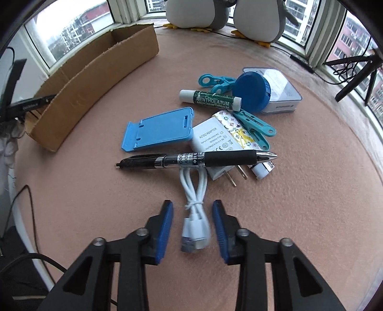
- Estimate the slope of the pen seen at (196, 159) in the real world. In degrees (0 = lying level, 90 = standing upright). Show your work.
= Ends: left (115, 164); right (277, 157)
Axis, right to left (right, down, forward): (-0.95, 0.05, 0.30)
Up: (-0.04, -0.39, -0.92)
Result: 14 degrees
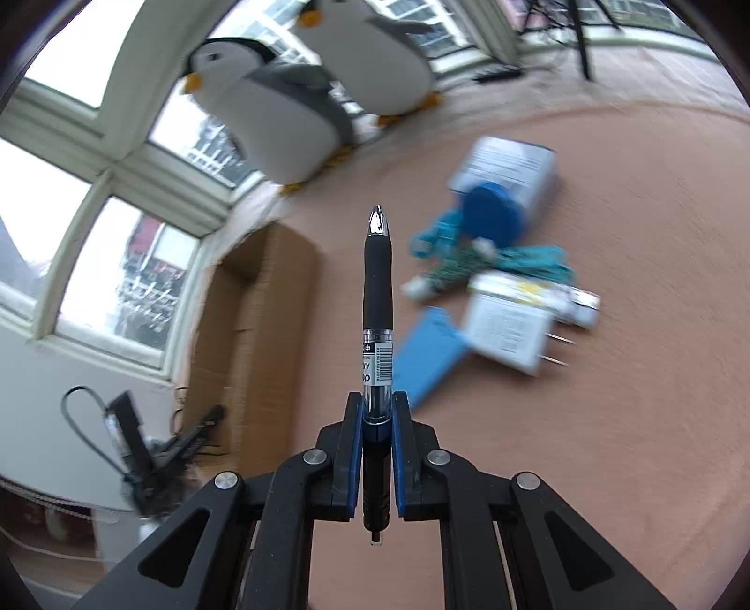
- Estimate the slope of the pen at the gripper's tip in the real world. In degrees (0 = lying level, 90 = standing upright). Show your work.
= Ends: upper (379, 205); lower (377, 545)
Axis, lower to upper (right, down, forward): (0.01, -0.98, 0.18)
Up: (-0.58, -0.35, -0.73)
Result: 12 degrees
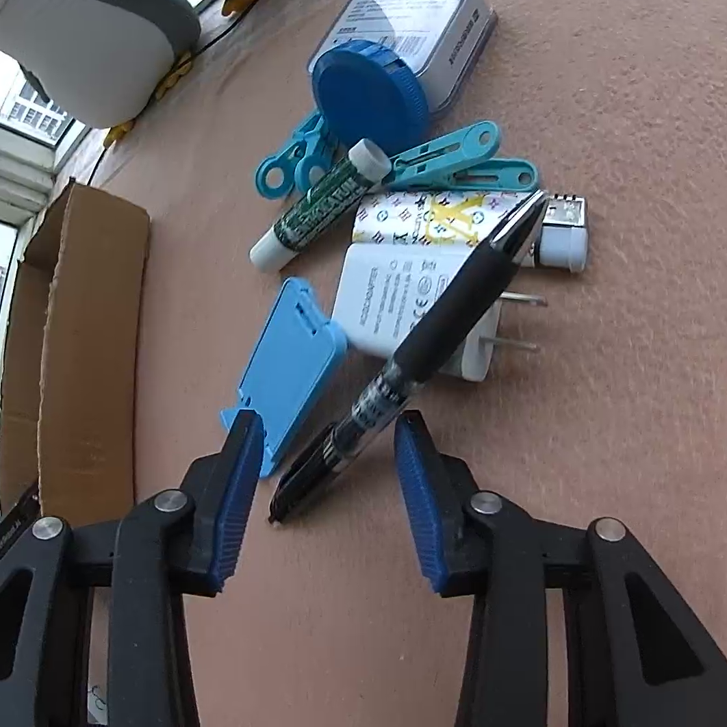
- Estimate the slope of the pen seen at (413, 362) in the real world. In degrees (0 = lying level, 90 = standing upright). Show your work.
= Ends: upper (547, 194); lower (266, 519)
Axis, lower to upper (right, down, forward): (0.53, -0.67, -0.52)
Up: (-0.53, -0.13, -0.84)
Result: 13 degrees
